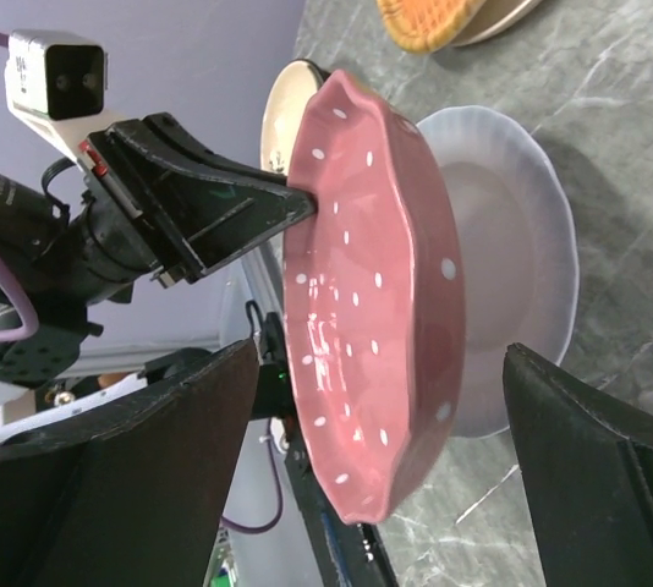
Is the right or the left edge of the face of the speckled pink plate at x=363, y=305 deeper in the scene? The left edge
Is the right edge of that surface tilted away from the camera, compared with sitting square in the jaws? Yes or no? No
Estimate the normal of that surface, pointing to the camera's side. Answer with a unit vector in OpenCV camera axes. [-0.97, 0.06, -0.23]
